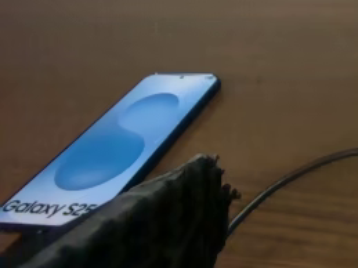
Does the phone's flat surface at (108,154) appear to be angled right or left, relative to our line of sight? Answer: left
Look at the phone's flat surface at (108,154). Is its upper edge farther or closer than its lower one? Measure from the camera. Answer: farther
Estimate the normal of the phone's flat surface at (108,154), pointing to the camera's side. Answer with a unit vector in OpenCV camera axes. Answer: (-0.33, -0.75, -0.58)
